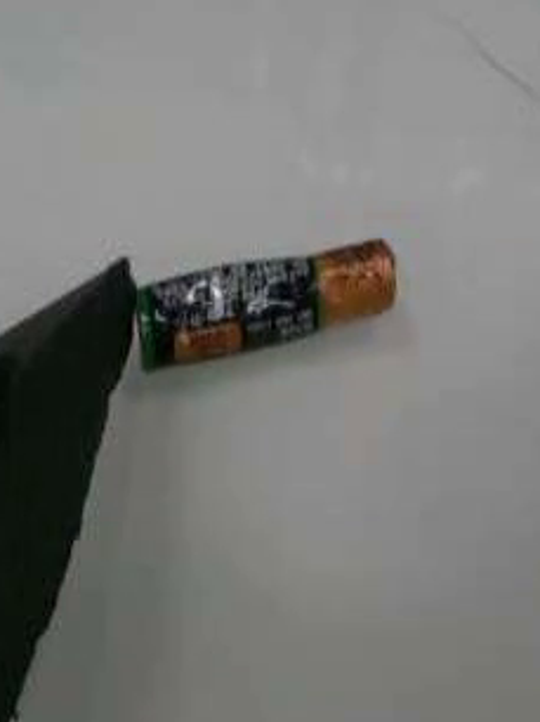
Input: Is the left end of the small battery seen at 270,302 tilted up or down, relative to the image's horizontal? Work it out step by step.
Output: Ends: left 138,334; right 396,271
Result: down
